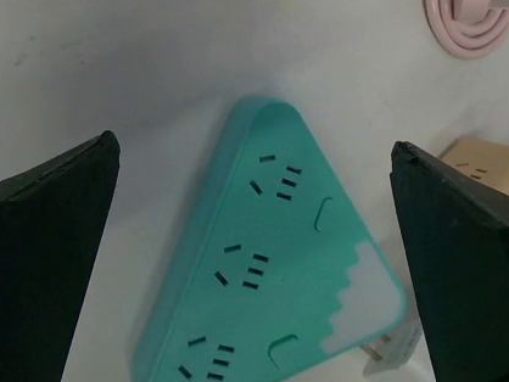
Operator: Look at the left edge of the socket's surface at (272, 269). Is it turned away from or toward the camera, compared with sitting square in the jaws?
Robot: toward
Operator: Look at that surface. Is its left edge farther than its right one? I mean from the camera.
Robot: no
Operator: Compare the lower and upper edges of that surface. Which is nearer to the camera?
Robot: upper
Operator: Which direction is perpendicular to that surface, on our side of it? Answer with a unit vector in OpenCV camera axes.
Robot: (0.33, 0.22, -0.92)
